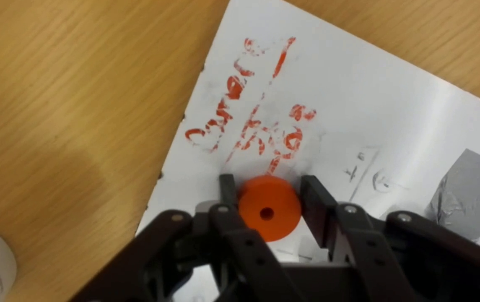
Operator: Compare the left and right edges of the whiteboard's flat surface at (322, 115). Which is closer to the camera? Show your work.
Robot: Normal (right, down, forward): (0.12, 0.28, -0.95)
Result: the left edge
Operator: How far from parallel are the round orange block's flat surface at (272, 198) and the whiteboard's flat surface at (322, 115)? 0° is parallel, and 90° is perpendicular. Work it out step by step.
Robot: Normal (right, down, forward): (0.07, 0.21, -0.98)
Other normal: (0.12, 0.28, -0.95)
Result: 5 deg
